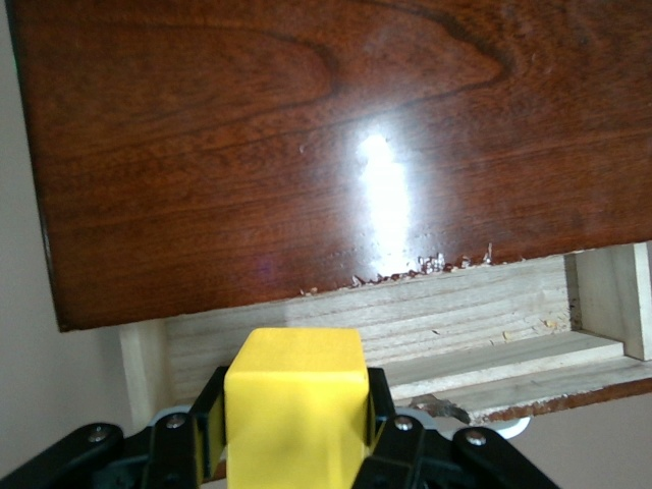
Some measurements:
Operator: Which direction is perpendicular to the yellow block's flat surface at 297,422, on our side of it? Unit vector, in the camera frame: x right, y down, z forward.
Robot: x=0.02, y=0.10, z=-0.99
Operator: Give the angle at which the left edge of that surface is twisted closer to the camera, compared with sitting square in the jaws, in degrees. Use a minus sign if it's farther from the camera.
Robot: 1
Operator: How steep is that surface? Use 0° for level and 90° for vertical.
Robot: 9 deg
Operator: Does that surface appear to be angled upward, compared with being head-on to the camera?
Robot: no
